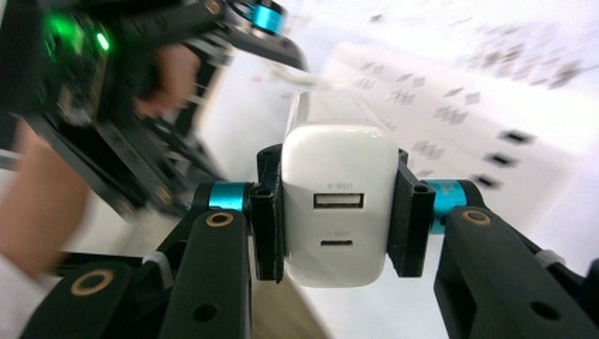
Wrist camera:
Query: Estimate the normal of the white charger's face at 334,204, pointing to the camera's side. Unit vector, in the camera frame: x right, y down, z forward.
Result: [-0.01, 0.34, -0.94]
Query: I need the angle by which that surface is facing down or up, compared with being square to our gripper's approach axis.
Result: 2° down.
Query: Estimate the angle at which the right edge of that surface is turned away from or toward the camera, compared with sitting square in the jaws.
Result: 1° toward the camera.
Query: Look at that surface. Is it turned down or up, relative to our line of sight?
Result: Down.
